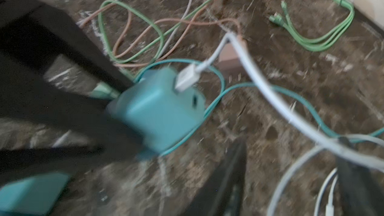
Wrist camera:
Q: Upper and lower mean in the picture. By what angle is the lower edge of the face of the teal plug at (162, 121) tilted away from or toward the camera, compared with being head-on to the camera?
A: Away from the camera by 45°
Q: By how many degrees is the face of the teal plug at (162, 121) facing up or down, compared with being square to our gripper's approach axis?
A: Down by 1°
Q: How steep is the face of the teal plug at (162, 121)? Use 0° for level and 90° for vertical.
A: 72°
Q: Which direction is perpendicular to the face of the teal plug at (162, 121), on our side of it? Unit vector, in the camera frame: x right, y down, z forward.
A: x=0.04, y=0.67, z=-0.74
